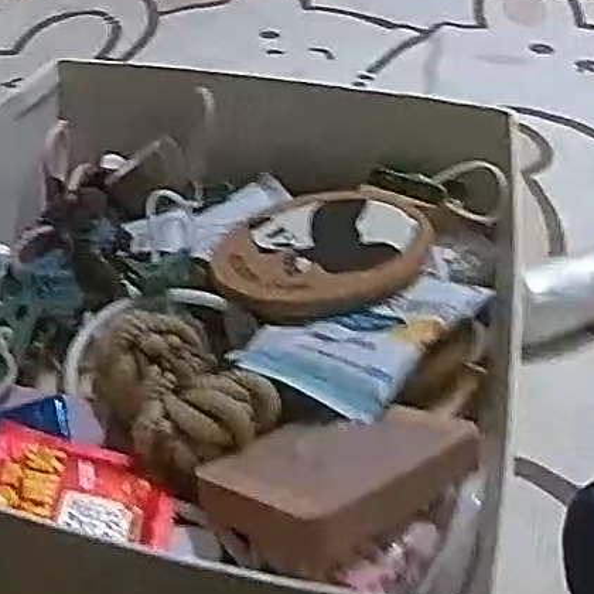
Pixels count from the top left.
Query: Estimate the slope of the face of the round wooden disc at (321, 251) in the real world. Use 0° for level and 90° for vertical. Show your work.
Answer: Normal (right, down, forward): [-0.16, -0.84, -0.52]
Up: [0.03, -0.77, -0.63]
Result: 13 deg
